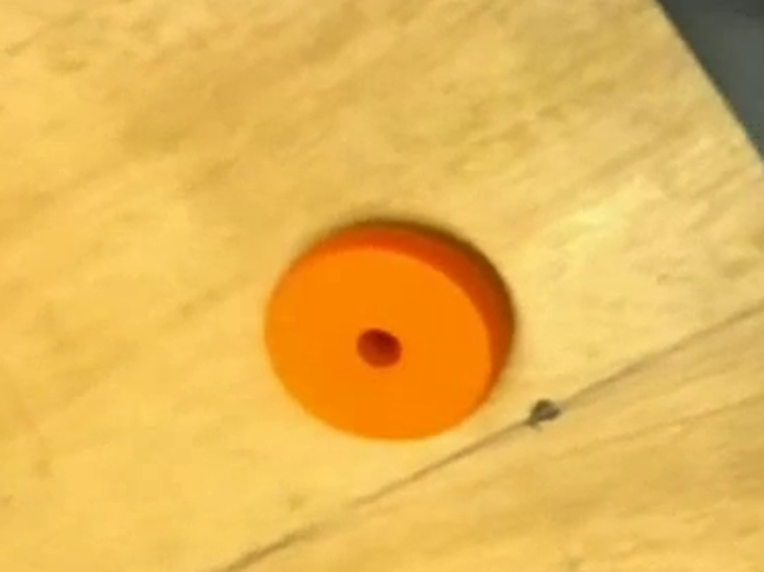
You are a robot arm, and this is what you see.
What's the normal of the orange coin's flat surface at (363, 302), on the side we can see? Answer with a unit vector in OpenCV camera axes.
[-0.35, 0.40, -0.85]
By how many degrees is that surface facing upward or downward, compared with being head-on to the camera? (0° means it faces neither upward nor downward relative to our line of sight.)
26° down.
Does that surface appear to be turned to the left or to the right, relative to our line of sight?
Left.
